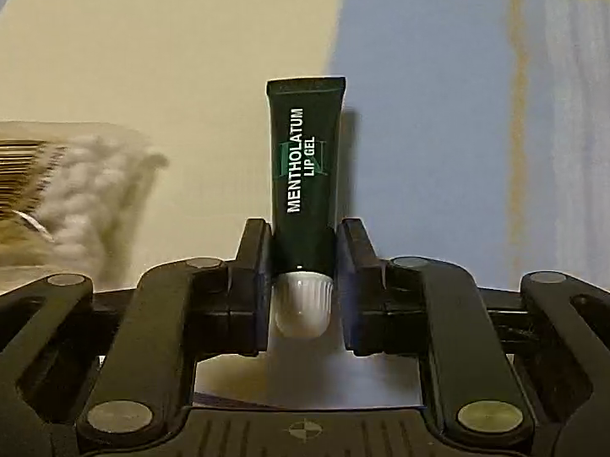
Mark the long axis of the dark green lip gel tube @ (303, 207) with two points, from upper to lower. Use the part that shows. (305, 76) and (301, 337)
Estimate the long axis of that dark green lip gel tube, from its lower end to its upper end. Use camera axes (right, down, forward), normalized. x=0.01, y=-0.85, z=0.52
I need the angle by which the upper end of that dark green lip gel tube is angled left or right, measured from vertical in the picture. 1 degree right
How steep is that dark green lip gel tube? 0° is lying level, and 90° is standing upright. 9 degrees
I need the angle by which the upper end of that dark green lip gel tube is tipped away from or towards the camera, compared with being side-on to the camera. 35 degrees away from the camera
